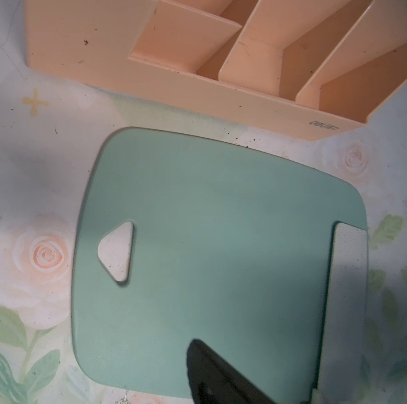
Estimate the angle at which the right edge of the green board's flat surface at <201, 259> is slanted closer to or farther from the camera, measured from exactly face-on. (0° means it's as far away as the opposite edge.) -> 37 degrees farther from the camera
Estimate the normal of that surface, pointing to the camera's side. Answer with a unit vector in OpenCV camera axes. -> (0.61, -0.04, -0.79)
